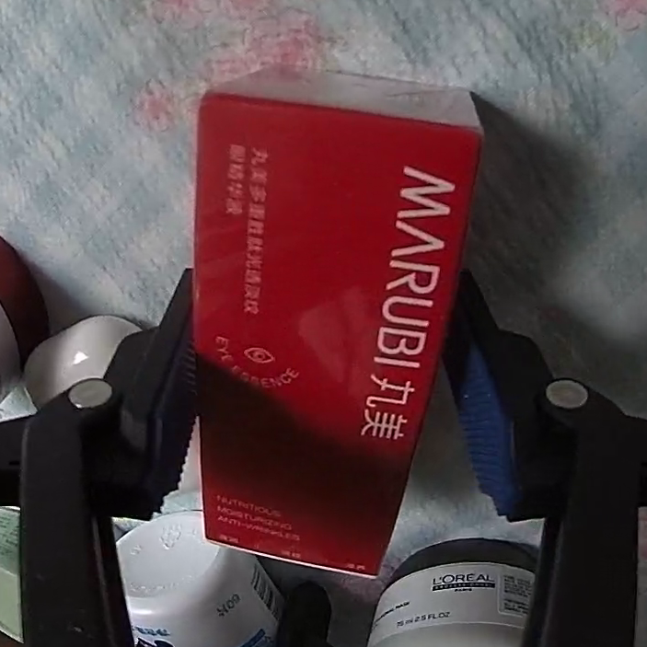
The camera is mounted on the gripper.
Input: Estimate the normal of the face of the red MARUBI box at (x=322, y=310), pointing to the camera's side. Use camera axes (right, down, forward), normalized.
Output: (-0.20, 0.52, -0.83)
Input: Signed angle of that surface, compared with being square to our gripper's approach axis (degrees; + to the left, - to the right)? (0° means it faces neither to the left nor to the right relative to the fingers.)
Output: 11
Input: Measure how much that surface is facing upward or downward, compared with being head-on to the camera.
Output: Downward by 30°.
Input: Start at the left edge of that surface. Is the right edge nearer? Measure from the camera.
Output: Yes.
